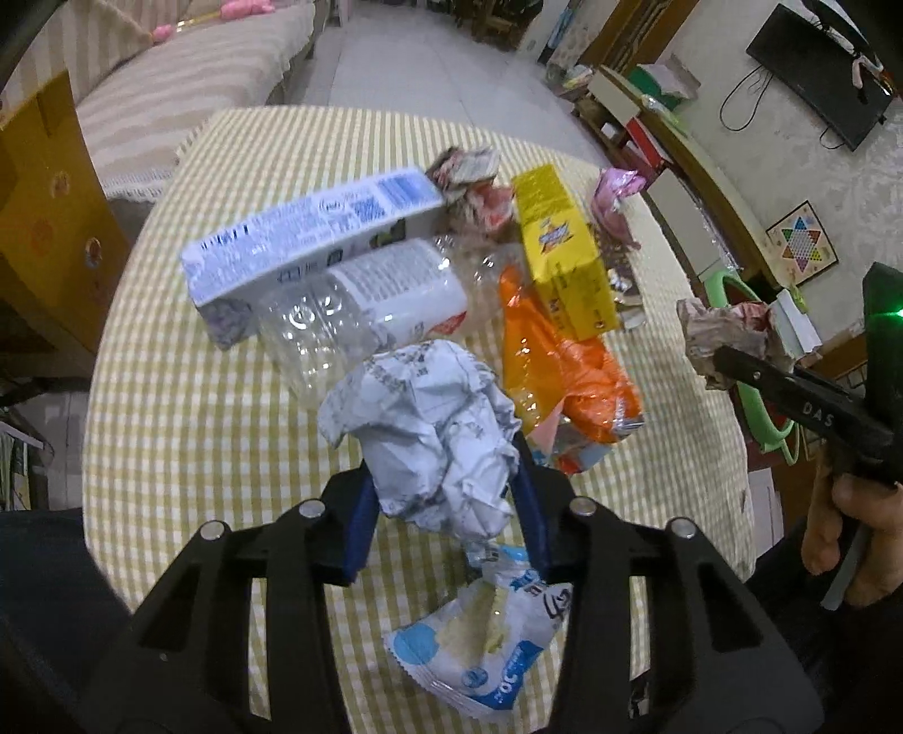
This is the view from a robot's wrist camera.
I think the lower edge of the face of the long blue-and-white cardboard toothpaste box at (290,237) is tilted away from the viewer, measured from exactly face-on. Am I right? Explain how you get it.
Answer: Normal (right, down, forward): [0.39, -0.31, -0.87]
Result: no
